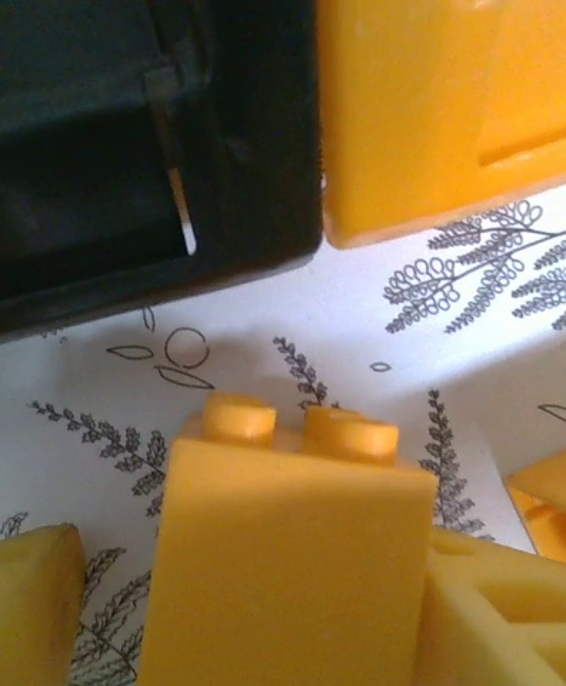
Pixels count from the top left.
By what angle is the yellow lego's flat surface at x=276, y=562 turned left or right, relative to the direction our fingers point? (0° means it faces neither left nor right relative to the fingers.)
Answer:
0°
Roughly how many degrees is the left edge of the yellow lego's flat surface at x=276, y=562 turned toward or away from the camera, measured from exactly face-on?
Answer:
toward by 6°
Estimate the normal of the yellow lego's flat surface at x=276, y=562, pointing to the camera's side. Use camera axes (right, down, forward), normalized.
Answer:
(0.11, 0.00, -0.99)
